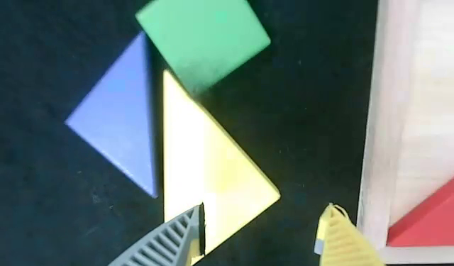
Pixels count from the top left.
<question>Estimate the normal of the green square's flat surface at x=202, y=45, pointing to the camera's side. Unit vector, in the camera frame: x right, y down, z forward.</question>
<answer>[-0.07, 0.24, -0.97]</answer>
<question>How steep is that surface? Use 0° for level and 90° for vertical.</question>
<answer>3 degrees</answer>
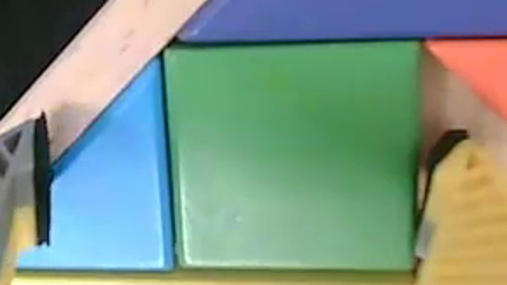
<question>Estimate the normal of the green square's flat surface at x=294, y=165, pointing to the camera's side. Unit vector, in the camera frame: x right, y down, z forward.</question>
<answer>[0.03, 0.39, -0.92]</answer>
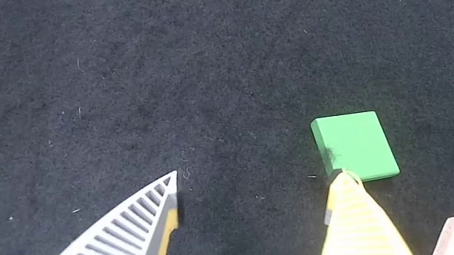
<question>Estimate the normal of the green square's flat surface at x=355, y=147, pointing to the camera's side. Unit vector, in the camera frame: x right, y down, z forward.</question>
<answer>[0.18, -0.37, -0.91]</answer>
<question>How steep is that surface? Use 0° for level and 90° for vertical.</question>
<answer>1 degree</answer>
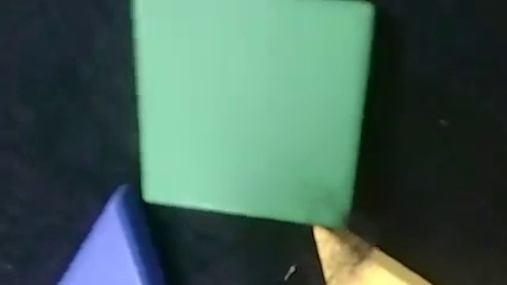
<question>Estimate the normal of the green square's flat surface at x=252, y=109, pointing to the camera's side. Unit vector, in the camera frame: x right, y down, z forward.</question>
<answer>[-0.18, 0.18, -0.97]</answer>
